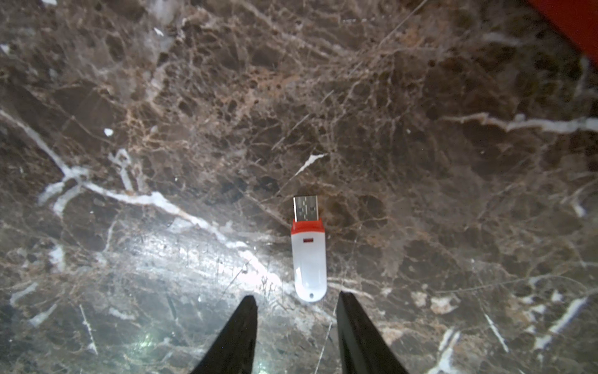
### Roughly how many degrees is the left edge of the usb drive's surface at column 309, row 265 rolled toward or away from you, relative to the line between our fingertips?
2° away.

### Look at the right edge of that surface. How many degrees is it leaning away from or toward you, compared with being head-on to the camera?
0°.

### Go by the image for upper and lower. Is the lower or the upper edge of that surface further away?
Lower.

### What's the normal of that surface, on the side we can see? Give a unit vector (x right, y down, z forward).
x=-0.04, y=0.24, z=-0.97

